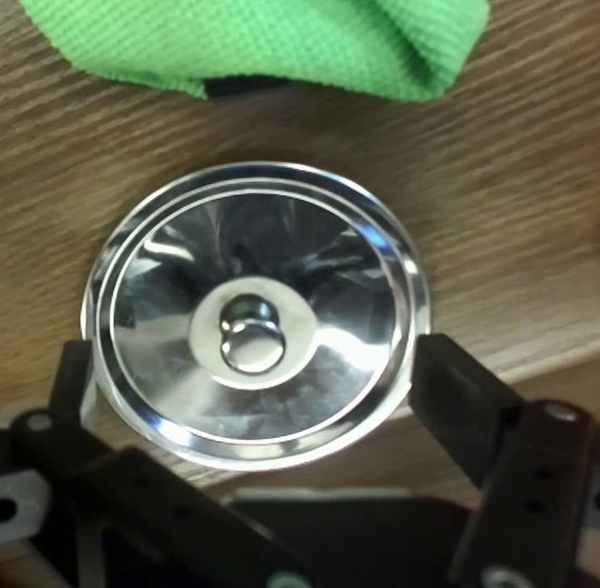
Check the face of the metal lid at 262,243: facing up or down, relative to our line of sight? Down.
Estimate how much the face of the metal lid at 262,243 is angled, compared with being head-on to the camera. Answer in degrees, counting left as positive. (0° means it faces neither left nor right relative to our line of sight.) -4
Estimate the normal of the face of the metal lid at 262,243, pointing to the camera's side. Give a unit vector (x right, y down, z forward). [0.12, 0.37, -0.92]
